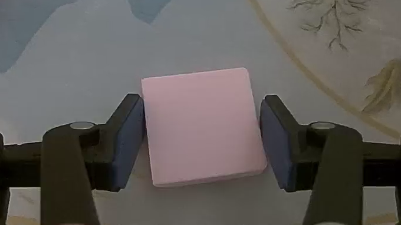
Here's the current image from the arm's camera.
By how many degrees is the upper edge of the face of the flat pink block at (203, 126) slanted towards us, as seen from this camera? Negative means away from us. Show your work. Normal (right, down, forward): (0.00, -0.24, -0.97)
Result: -12
